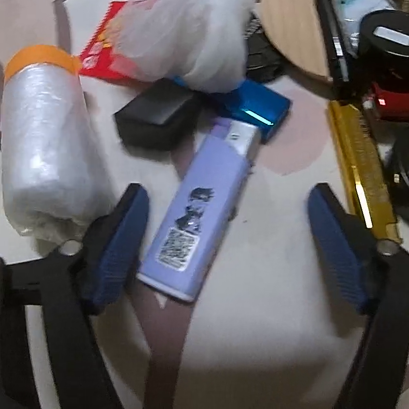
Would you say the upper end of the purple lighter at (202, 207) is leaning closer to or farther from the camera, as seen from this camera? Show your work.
Ends: upper (240, 119); lower (164, 293)
Axis, lower to upper (right, down, forward): [0.38, -0.88, 0.29]
Result: farther from the camera
